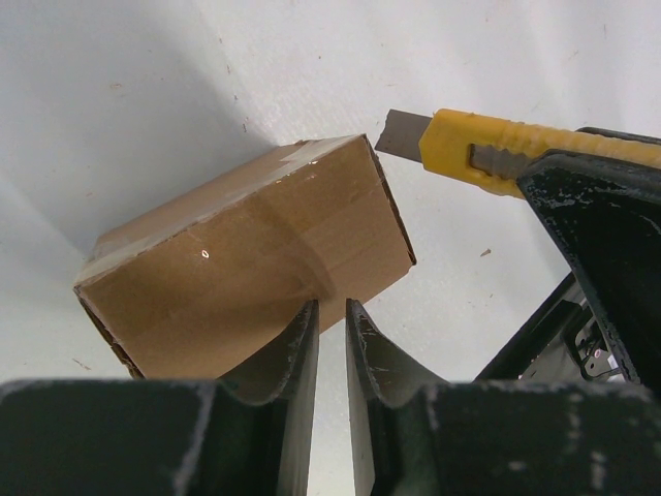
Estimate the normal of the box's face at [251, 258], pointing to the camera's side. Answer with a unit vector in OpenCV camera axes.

[0.44, 0.15, -0.89]

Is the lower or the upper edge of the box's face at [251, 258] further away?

Lower

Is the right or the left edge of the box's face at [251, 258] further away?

Right

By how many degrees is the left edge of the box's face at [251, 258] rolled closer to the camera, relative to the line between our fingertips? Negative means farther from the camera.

27

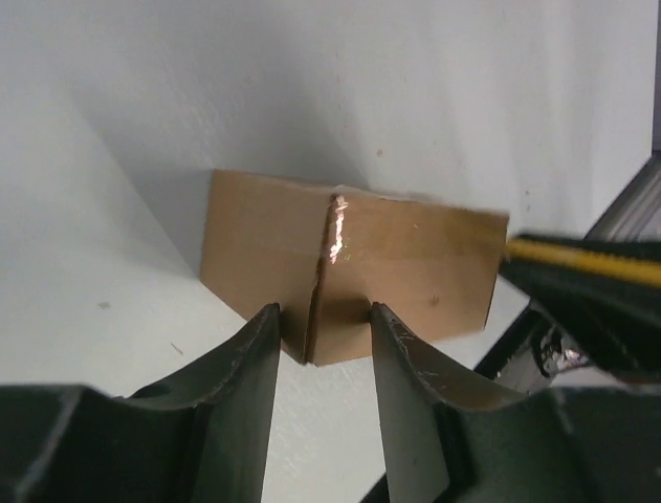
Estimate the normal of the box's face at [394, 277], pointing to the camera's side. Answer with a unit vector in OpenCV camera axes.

[0.60, 0.23, -0.77]

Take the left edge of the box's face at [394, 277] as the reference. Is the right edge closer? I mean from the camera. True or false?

False

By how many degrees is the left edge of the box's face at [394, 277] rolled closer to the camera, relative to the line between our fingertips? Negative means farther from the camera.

37

